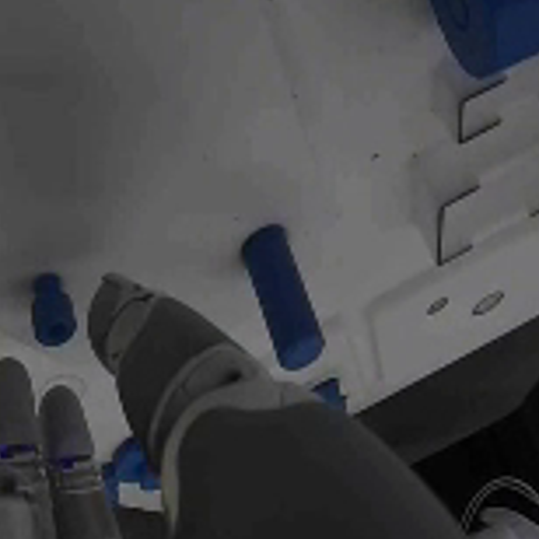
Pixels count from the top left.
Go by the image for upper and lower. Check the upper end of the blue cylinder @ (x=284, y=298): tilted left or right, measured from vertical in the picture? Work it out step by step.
Ends: upper (x=259, y=232); lower (x=308, y=364)
Result: Left.

